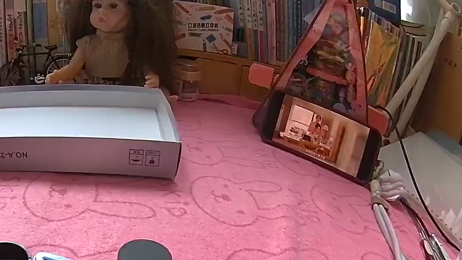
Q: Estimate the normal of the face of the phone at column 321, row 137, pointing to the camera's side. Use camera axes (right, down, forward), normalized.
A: x=-0.22, y=-0.20, z=-0.96
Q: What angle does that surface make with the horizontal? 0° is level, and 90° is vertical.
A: 65°.
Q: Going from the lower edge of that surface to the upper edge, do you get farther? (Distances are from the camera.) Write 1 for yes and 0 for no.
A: 1
